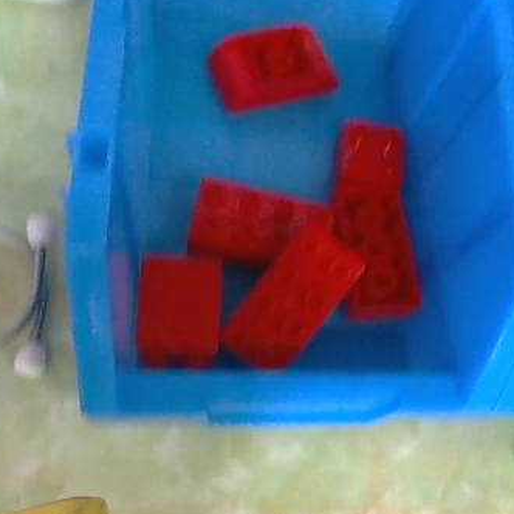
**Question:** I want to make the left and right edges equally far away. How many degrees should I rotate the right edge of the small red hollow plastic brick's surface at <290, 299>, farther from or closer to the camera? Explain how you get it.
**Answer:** Normal (right, down, forward): [-0.09, -0.11, -0.99]
Result: turn it 2° farther from the camera

